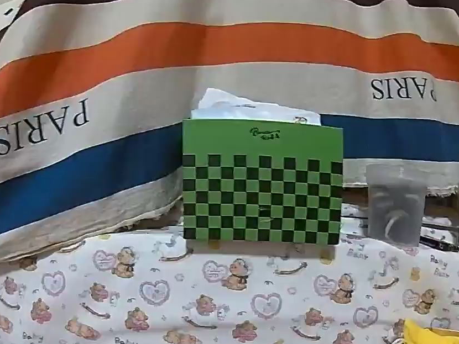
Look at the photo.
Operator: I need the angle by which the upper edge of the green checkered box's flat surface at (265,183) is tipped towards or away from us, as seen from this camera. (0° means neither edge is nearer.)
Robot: 0°
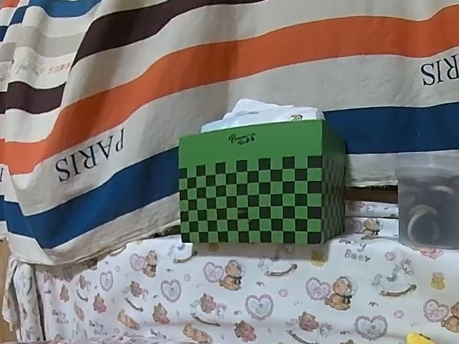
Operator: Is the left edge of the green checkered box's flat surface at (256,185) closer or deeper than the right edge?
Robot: deeper
